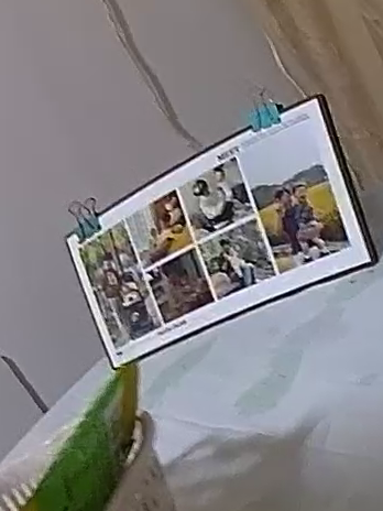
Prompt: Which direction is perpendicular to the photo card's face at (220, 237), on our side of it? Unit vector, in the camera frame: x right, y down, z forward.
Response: x=-0.57, y=0.14, z=-0.81

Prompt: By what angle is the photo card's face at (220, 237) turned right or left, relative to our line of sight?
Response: Left by 33 degrees

